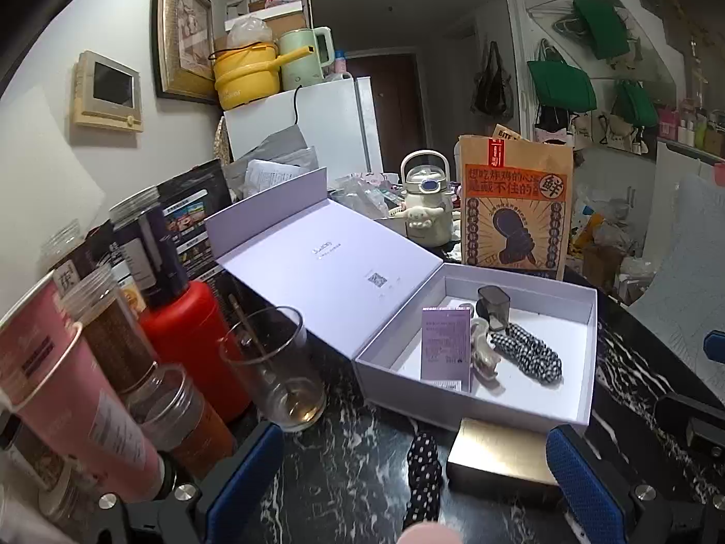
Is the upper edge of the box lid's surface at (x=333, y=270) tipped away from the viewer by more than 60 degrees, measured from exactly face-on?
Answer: No
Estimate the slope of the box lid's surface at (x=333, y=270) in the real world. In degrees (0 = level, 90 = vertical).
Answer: 26 degrees
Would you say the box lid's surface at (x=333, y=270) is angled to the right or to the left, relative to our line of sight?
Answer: To the right
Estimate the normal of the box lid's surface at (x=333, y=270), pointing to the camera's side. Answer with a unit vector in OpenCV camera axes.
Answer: (0.17, -0.74, -0.65)
